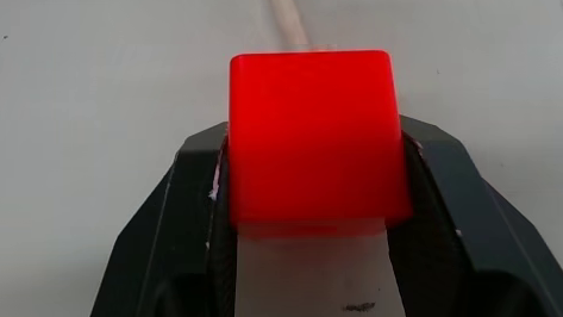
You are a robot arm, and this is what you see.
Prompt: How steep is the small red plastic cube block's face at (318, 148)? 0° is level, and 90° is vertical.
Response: 3°

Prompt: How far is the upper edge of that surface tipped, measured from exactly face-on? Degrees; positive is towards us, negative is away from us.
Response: -13

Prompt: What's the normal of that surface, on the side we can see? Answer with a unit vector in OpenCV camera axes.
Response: [0.00, -0.21, -0.98]

